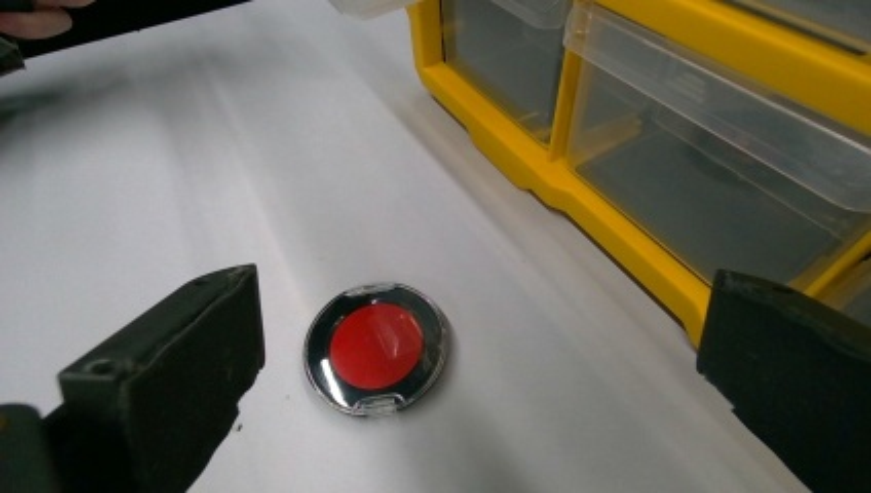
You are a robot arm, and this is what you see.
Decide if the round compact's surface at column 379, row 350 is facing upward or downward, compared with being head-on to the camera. Upward
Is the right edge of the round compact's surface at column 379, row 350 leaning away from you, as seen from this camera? No
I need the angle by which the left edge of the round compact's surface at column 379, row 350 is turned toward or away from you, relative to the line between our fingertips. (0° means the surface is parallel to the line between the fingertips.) 7° away from me
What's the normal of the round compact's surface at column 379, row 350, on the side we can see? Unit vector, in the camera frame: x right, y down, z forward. (-0.12, -0.55, -0.83)
